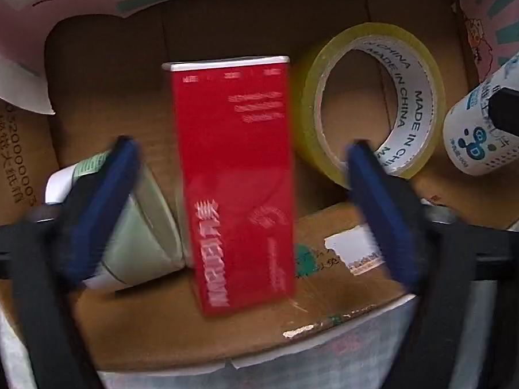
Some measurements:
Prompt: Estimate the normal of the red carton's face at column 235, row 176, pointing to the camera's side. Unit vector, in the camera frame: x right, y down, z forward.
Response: x=0.17, y=0.39, z=-0.91

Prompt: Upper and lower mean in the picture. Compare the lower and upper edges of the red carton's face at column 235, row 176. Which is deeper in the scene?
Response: lower

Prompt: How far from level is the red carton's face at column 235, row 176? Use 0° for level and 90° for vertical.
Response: 7°

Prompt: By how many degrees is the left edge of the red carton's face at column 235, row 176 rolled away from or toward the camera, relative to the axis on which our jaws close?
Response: 7° toward

